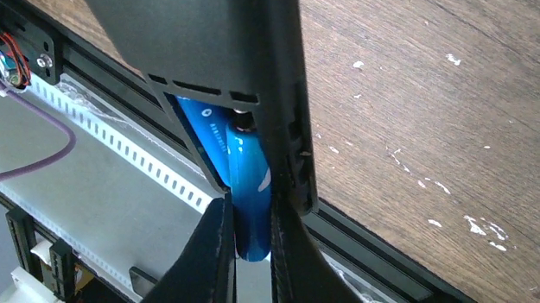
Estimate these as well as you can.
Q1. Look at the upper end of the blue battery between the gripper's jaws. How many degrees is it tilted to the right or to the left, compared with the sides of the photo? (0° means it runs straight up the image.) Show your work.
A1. Ends: upper <242, 119>; lower <258, 260>
Result: left by 7 degrees

